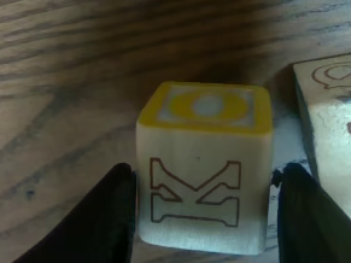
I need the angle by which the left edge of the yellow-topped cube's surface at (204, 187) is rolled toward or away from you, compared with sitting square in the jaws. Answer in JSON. {"direction": "away", "degrees": 9}
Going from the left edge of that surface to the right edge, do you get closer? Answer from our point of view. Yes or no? yes
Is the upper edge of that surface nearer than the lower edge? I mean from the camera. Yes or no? yes
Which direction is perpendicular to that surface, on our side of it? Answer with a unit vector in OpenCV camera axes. (-0.22, 0.35, -0.91)
